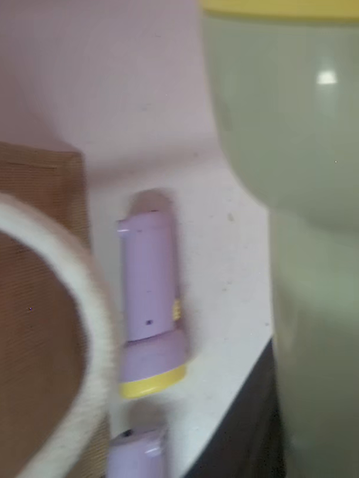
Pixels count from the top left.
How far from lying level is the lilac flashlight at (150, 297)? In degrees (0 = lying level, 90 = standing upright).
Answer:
3 degrees
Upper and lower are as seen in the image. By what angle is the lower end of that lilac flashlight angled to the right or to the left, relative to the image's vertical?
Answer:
to the right by 3 degrees
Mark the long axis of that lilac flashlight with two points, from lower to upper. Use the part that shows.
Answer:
(155, 392) and (146, 212)
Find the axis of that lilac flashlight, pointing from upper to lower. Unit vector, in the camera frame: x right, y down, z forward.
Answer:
[0.12, 0.99, -0.10]
